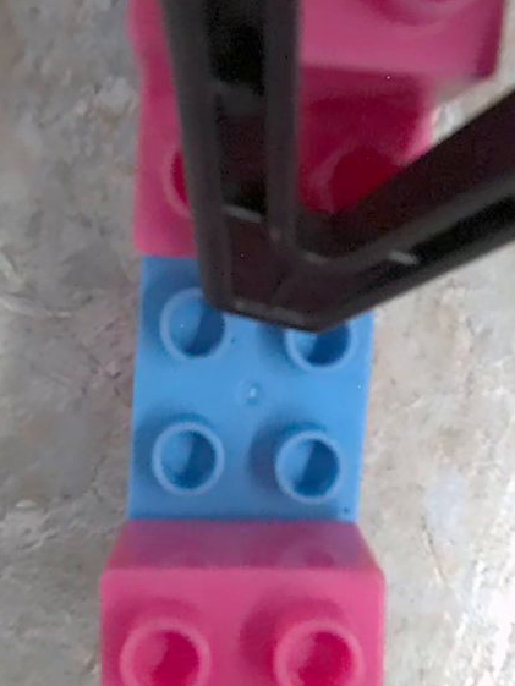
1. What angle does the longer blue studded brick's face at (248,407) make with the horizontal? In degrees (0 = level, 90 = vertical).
6 degrees.
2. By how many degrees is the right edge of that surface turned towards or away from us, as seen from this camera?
2 degrees towards.
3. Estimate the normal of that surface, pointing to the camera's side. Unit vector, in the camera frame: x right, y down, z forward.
[-0.02, 0.03, -1.00]
